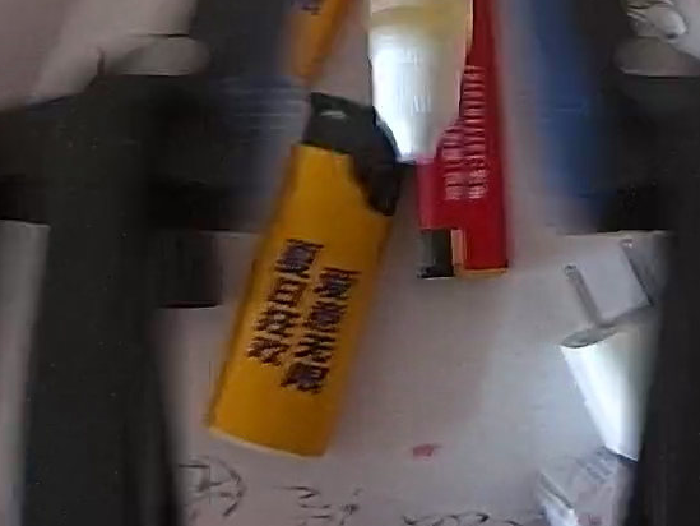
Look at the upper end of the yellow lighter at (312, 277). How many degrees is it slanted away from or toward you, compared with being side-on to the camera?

2° toward

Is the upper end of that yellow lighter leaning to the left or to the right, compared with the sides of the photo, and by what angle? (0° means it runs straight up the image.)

16° right

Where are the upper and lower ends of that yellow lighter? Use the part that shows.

(362, 103) and (262, 447)

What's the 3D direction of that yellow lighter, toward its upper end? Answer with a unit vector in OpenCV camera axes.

x=0.25, y=-0.97, z=-0.01

